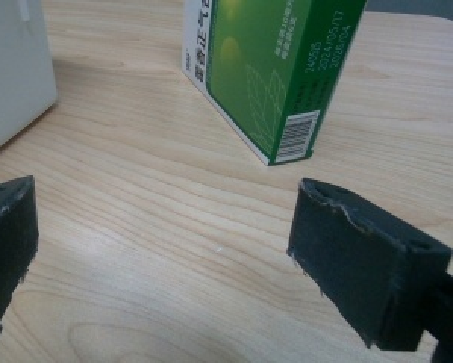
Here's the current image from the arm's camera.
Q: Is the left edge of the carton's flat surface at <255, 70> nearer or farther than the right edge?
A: farther
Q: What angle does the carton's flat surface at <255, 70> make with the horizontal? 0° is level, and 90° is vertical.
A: 89 degrees
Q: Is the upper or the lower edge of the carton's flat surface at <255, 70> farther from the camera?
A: the lower edge
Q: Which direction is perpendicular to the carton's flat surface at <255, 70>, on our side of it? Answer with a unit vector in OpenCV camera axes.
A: x=-0.89, y=0.21, z=-0.41
